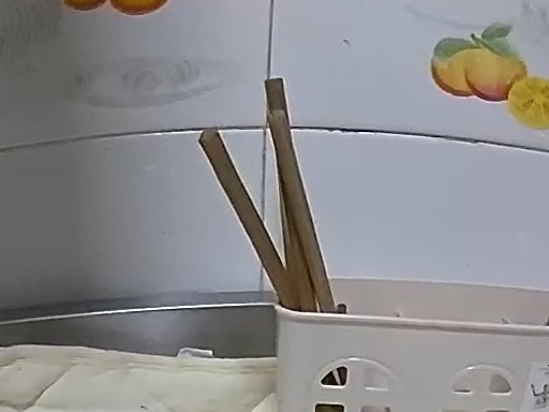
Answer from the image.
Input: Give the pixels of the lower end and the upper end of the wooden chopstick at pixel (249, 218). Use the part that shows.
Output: (293, 307) and (205, 129)
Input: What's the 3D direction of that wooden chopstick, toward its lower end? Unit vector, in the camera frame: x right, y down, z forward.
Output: (0.38, 0.84, 0.39)
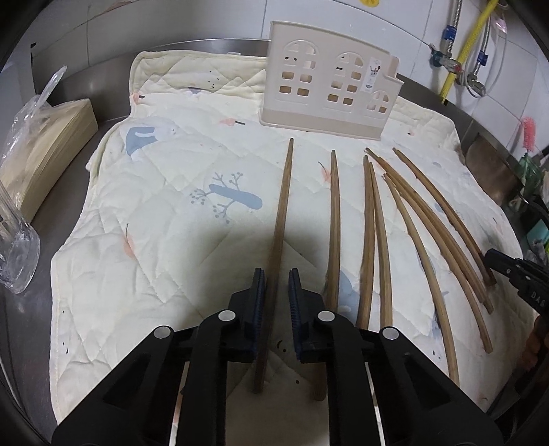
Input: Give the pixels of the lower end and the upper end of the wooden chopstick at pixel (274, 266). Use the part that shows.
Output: (256, 392) and (291, 137)
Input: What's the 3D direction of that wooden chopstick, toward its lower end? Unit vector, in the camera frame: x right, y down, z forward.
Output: (-0.12, 0.77, -0.63)
